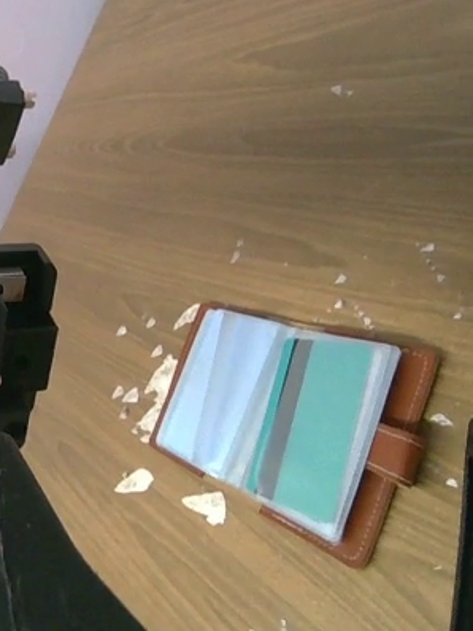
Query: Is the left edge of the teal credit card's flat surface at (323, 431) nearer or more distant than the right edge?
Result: more distant
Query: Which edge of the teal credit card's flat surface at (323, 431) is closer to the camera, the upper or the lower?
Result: the lower edge
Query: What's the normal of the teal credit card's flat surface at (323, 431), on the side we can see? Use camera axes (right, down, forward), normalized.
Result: (-0.69, -0.31, -0.65)
